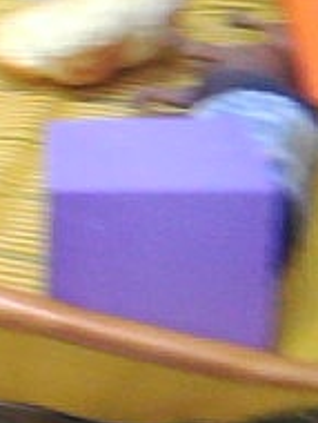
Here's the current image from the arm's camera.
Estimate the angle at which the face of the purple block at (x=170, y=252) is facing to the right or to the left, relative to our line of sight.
To the right by 6°.
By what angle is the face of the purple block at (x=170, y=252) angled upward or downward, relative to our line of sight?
Downward by 19°.
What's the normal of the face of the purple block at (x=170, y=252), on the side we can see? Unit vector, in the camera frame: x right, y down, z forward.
x=0.09, y=0.29, z=-0.95
